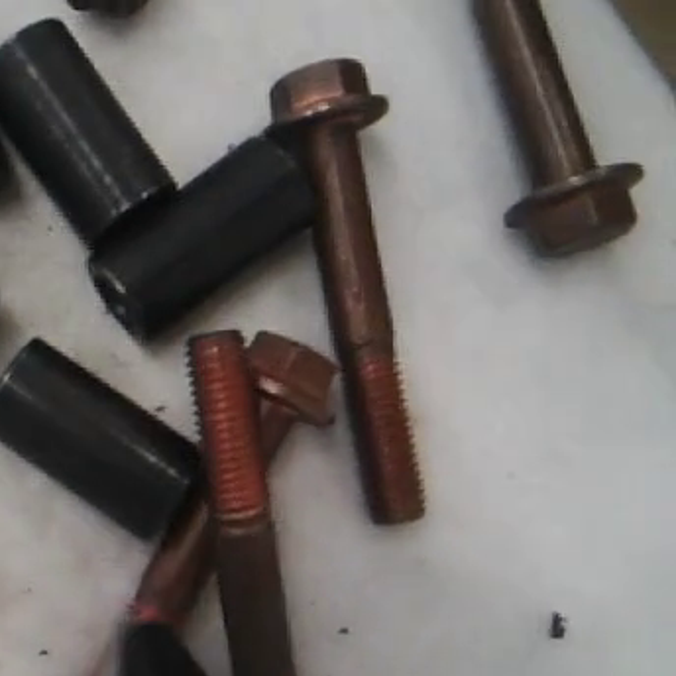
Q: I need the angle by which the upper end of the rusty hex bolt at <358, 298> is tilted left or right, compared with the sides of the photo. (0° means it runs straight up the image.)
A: 9° left.
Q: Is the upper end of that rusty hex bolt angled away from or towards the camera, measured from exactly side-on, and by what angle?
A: 5° away from the camera.
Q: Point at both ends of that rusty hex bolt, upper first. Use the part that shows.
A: <321, 62> and <394, 524>
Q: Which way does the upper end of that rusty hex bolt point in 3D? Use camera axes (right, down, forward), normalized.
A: [-0.16, -0.99, 0.05]
